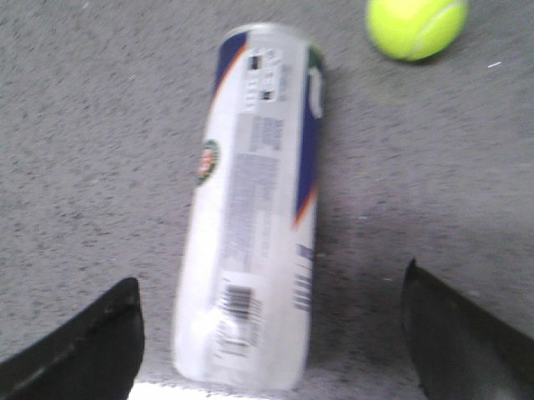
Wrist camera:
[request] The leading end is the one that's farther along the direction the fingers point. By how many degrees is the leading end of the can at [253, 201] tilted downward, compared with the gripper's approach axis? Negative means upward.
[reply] -50
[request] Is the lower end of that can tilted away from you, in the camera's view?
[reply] no
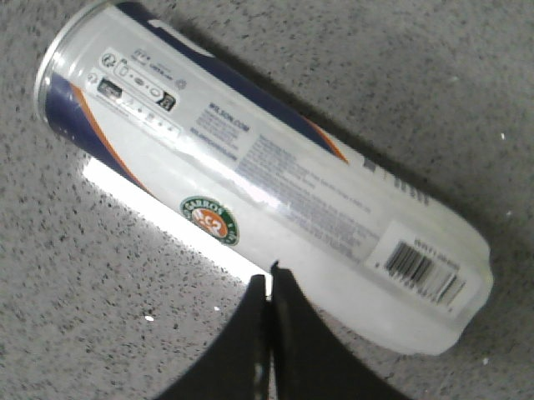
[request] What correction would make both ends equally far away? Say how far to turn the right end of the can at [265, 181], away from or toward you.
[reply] turn it away from me by 4°
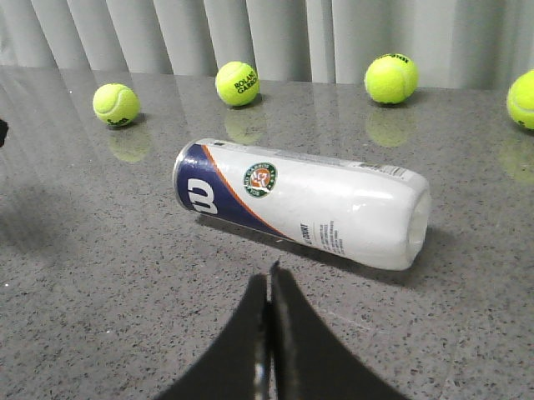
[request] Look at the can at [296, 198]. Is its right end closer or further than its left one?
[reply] closer
